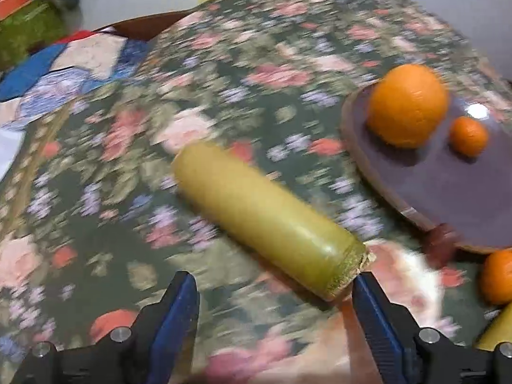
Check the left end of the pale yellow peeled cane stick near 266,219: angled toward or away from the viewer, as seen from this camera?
Away
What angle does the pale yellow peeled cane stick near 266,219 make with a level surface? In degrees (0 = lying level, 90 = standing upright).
2°
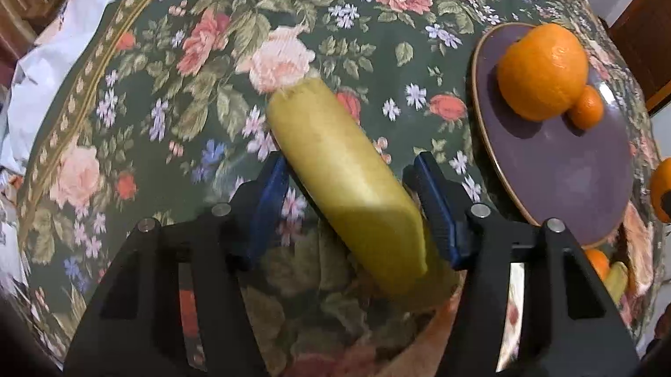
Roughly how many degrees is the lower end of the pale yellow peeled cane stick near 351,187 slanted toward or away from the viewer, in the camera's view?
Toward by 2°
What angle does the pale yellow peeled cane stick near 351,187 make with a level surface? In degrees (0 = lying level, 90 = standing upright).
3°
